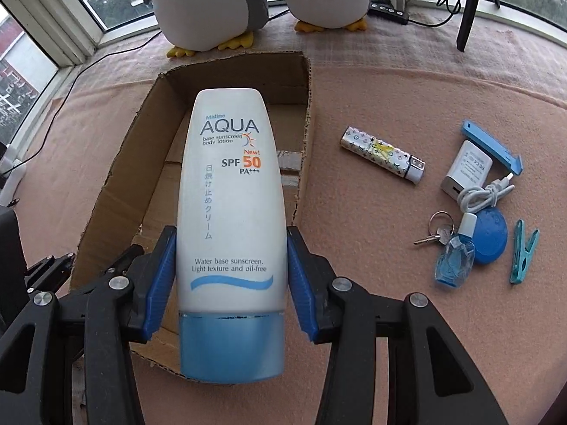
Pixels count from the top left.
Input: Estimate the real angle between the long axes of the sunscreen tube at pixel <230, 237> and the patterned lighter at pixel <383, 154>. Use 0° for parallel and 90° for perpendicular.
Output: 50°
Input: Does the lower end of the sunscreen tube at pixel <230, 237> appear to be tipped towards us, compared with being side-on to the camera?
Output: yes
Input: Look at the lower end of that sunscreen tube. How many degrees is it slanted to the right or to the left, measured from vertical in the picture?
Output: 1° right
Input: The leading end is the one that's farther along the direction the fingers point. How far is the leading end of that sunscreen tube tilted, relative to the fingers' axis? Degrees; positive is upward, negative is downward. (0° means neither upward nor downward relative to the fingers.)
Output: 48
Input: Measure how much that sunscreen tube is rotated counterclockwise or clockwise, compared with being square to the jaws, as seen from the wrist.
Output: 2° CCW
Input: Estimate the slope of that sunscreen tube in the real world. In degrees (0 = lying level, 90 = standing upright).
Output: 5°
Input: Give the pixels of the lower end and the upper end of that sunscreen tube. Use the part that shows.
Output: <233, 383> and <227, 88>
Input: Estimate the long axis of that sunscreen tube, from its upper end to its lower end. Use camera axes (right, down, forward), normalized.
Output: x=0.09, y=0.96, z=-0.27
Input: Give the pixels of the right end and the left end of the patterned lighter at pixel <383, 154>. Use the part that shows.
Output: <422, 175> and <342, 135>
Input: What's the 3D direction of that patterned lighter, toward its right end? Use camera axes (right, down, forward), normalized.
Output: x=0.80, y=0.50, z=-0.32
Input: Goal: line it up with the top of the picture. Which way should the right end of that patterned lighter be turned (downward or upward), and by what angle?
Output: turn it 26° up
